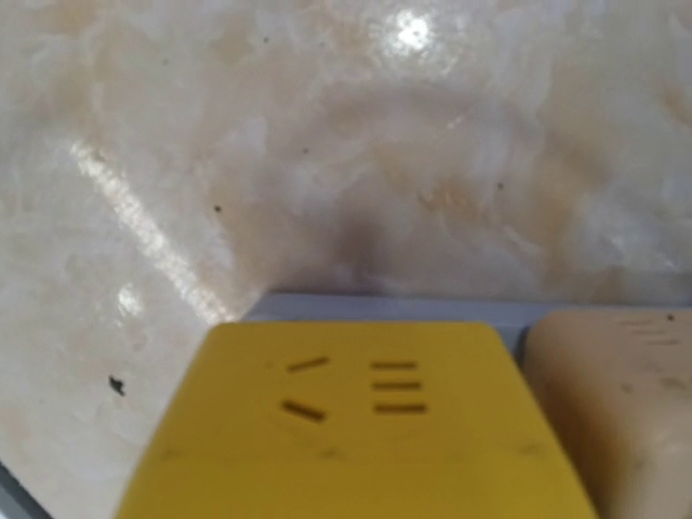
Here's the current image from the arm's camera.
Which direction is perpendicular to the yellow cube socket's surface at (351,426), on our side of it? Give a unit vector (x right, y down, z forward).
x=0.02, y=-0.95, z=-0.31

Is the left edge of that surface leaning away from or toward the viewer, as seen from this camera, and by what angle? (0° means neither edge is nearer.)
2 deg toward

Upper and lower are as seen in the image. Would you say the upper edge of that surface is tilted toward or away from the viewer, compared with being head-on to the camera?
Away

